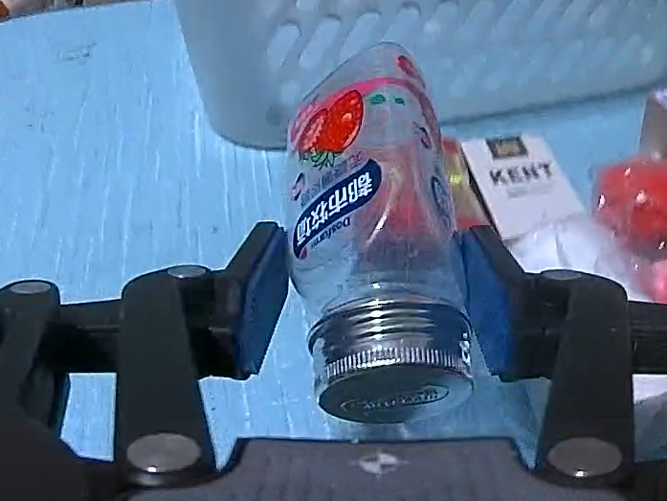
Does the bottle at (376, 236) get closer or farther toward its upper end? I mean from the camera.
farther
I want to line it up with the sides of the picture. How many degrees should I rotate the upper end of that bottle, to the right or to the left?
turn it 4° to the right
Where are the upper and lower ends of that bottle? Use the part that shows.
(361, 45) and (391, 425)
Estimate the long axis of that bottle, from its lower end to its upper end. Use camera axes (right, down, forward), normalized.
x=-0.03, y=-0.87, z=0.49
